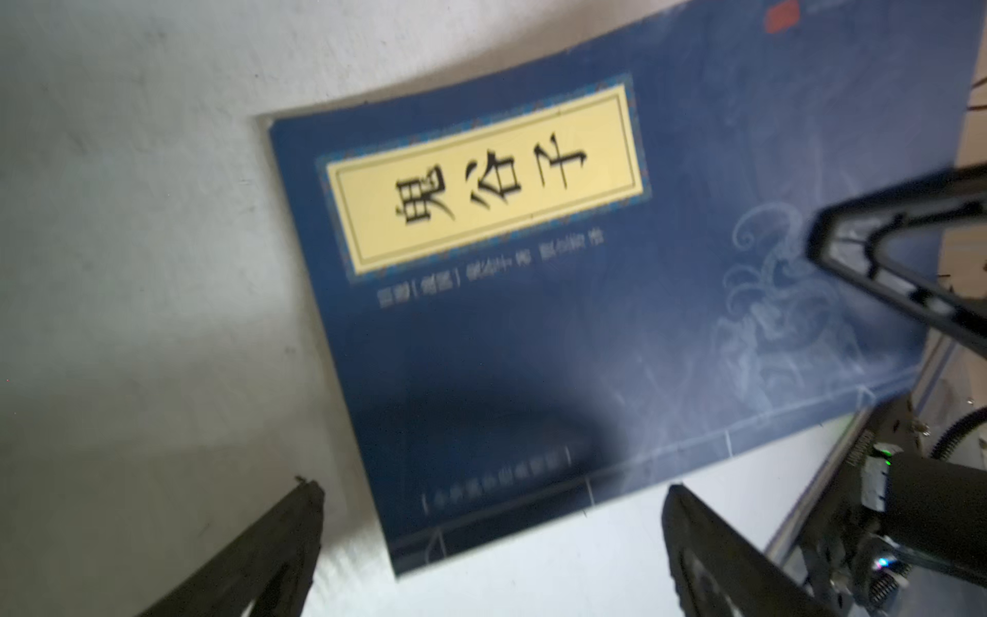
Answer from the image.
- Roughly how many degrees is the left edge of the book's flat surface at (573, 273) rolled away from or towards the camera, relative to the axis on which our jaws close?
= Towards the camera by 3 degrees.
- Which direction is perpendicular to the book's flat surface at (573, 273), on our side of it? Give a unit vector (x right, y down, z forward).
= x=0.07, y=0.10, z=-0.99
